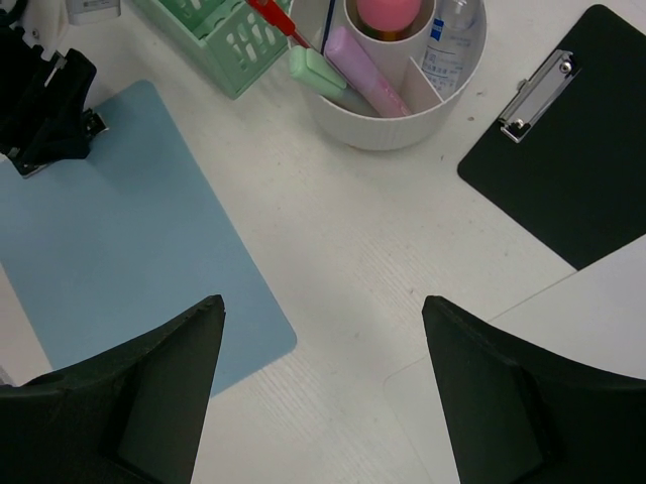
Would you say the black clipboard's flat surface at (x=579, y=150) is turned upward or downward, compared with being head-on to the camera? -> Upward
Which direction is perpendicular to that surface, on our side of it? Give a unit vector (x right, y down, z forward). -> (-0.07, -0.10, -0.99)
